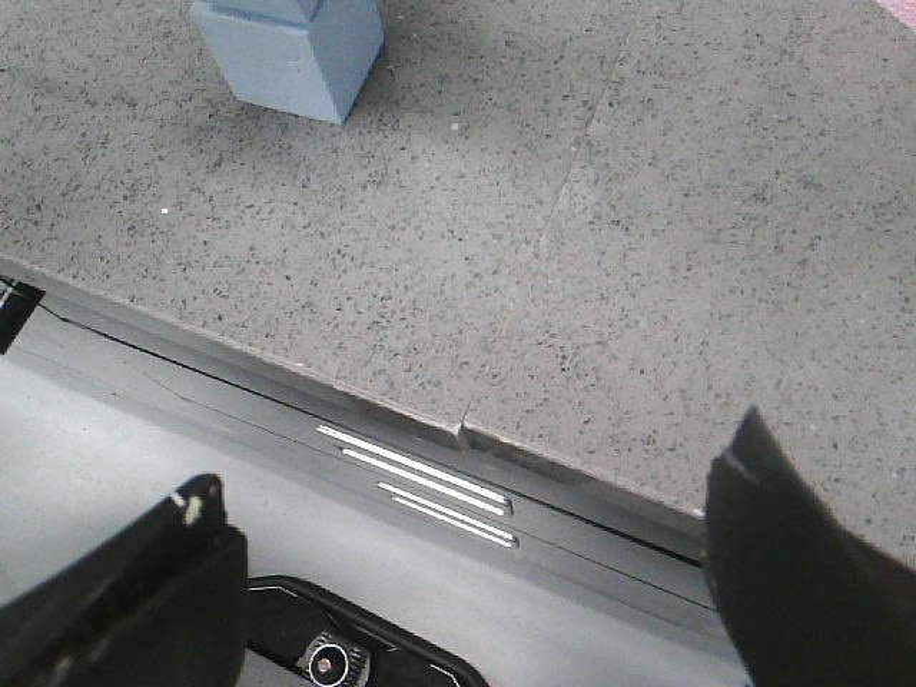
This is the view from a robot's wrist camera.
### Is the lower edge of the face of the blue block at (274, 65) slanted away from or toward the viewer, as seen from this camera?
Away.

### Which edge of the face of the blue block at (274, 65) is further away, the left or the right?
Left.

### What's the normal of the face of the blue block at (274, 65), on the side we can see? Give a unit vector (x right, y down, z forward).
[-0.34, 0.89, -0.30]

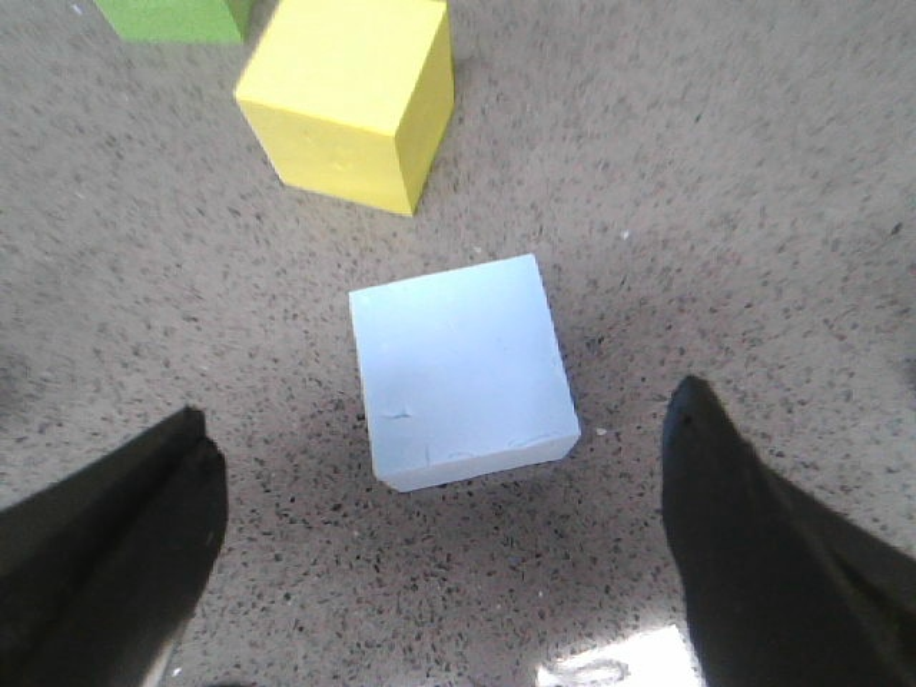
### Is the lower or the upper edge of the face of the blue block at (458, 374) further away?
Upper.

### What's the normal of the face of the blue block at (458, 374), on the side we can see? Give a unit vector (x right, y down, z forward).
[-0.05, -0.29, -0.96]

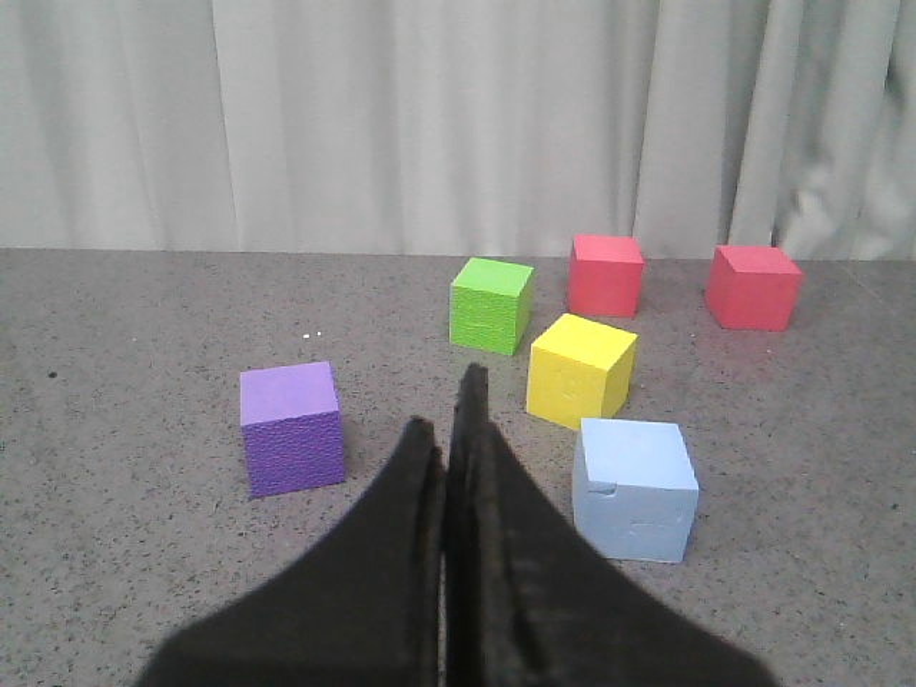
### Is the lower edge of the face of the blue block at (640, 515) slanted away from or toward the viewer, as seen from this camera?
Away.

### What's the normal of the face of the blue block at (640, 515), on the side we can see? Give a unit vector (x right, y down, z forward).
[-0.07, 0.54, -0.84]

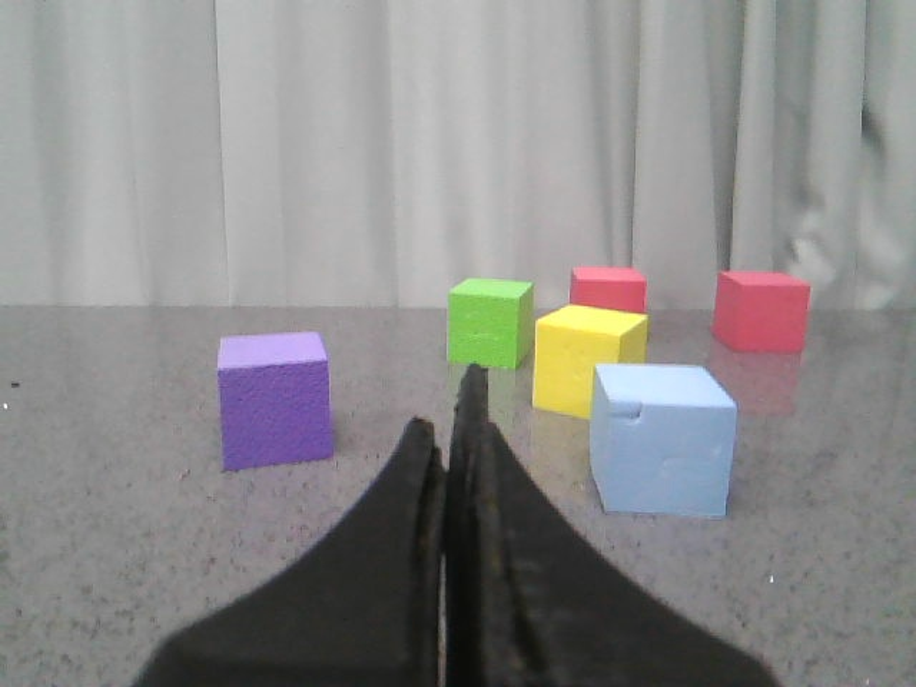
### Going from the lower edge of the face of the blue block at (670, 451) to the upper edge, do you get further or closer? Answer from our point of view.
Closer.

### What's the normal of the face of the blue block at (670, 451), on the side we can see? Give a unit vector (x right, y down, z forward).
[-0.07, 0.28, -0.96]

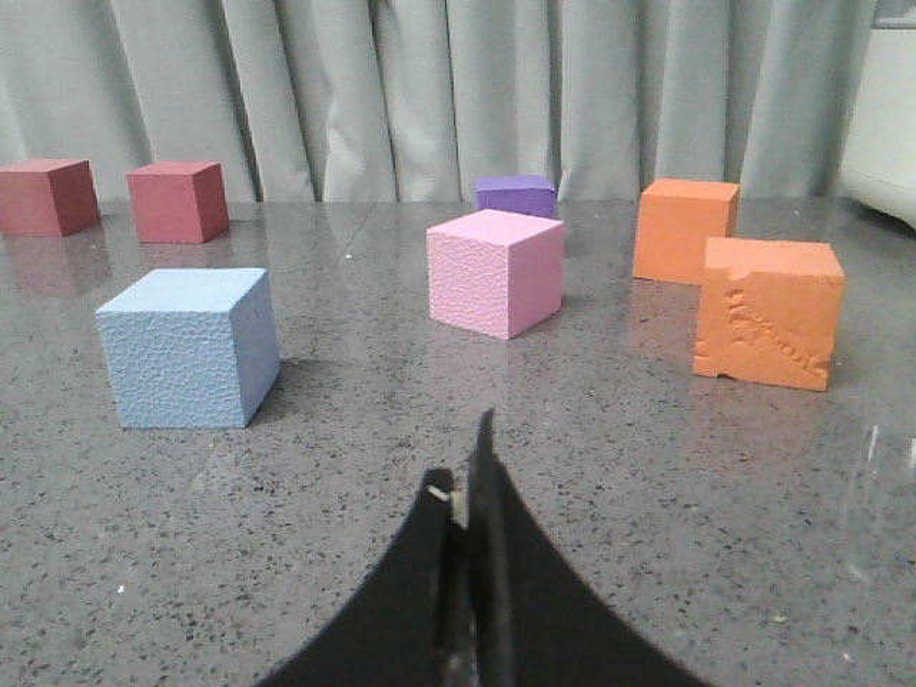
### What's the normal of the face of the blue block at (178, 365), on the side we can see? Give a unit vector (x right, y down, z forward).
[-0.03, 0.41, -0.91]

